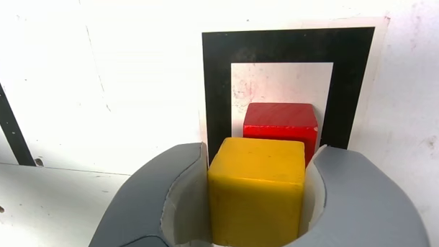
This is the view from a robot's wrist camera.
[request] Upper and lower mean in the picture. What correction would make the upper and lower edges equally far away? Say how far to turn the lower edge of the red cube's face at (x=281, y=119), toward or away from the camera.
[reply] Turn it 66 degrees away from the camera
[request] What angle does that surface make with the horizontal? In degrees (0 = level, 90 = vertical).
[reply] 87 degrees
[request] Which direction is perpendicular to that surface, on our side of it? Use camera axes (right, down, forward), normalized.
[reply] [-0.06, -0.91, -0.42]
